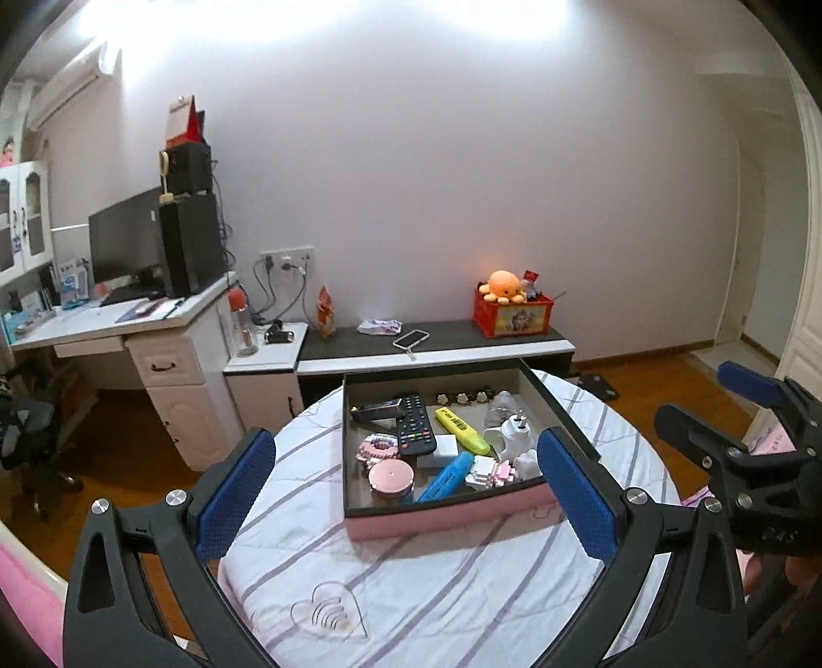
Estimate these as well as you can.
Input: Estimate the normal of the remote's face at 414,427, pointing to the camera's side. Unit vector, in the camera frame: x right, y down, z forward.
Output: x=-0.11, y=-0.95, z=-0.29
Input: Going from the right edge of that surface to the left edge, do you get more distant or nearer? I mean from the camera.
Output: more distant
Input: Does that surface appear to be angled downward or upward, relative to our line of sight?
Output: up
